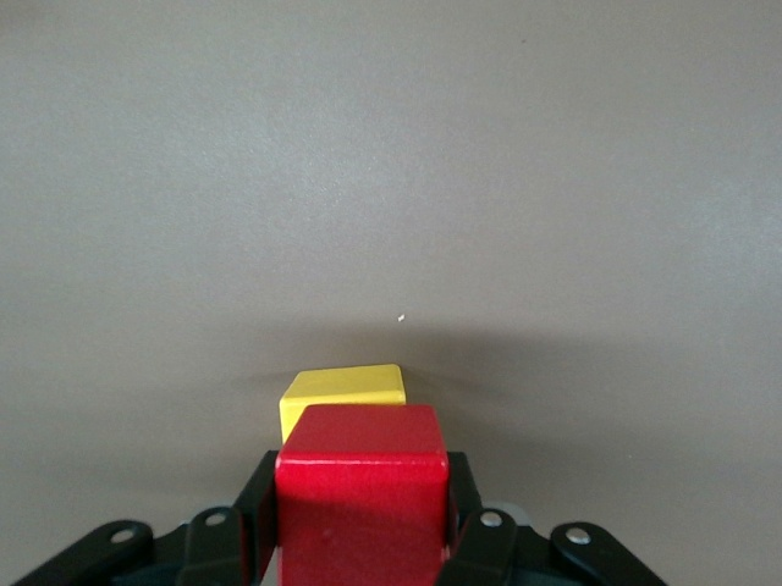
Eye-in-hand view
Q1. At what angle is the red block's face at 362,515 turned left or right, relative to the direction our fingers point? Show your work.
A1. Normal (right, down, forward): [0.01, 0.07, -1.00]
Fingers: [0.01, -0.08, 1.00]
Result: right by 1 degree

